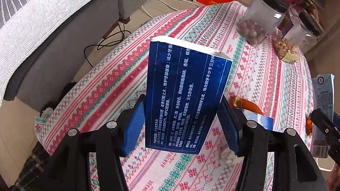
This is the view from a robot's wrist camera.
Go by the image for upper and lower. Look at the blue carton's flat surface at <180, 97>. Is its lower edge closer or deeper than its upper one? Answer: Deeper
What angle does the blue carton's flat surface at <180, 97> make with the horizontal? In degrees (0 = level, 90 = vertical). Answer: 51°
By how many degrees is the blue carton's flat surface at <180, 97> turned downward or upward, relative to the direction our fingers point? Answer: 0°
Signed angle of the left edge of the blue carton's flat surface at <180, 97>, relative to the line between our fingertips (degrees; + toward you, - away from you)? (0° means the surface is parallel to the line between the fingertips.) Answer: 1
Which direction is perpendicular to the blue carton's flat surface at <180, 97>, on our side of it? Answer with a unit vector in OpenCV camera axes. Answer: (-0.04, 0.49, -0.87)
